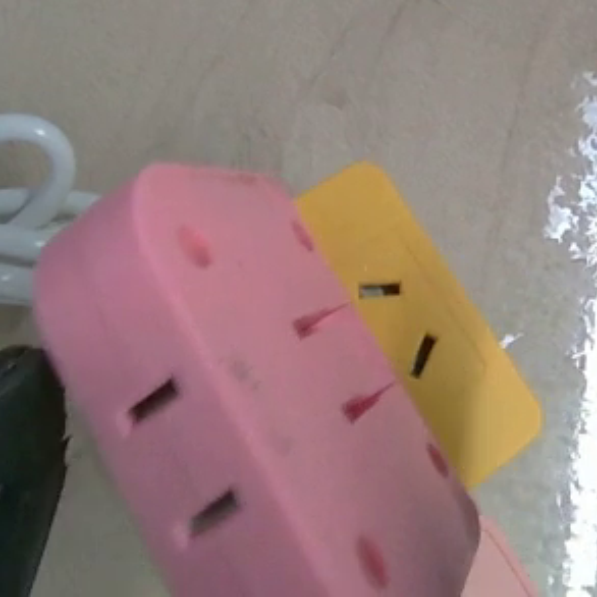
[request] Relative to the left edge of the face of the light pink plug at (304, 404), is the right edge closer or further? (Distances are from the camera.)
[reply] Further.
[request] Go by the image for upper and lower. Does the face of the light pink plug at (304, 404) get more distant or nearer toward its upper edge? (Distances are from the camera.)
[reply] More distant.
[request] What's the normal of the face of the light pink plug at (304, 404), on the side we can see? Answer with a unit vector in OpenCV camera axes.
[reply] x=0.77, y=-0.53, z=-0.37
